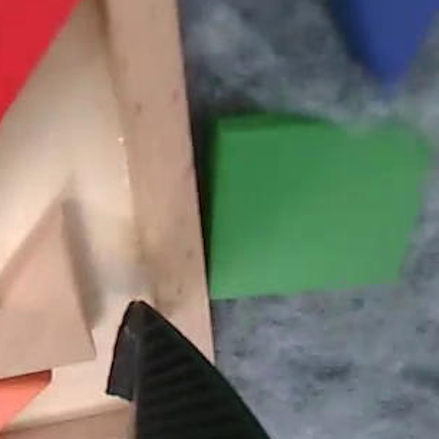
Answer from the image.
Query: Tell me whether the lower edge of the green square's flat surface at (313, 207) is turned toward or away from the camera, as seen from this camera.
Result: away
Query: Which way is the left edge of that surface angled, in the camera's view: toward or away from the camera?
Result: toward
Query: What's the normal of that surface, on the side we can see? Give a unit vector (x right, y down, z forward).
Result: x=0.34, y=0.53, z=-0.77
